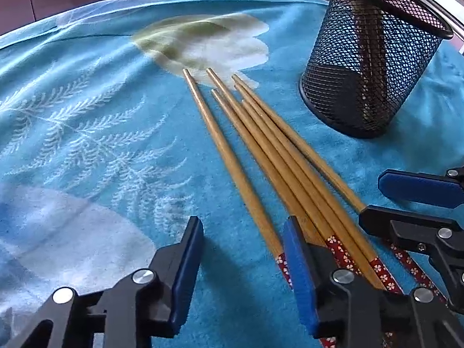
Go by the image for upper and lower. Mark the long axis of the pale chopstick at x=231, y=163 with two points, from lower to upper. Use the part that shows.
x=280, y=256 and x=183, y=69
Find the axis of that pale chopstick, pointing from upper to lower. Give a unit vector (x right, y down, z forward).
(0.40, 0.79, -0.45)
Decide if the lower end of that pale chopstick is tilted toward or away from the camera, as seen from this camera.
Toward
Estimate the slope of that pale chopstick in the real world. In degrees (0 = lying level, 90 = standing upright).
0°
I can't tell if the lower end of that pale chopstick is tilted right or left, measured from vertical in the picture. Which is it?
Right
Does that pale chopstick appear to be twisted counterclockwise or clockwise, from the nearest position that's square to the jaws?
Counterclockwise
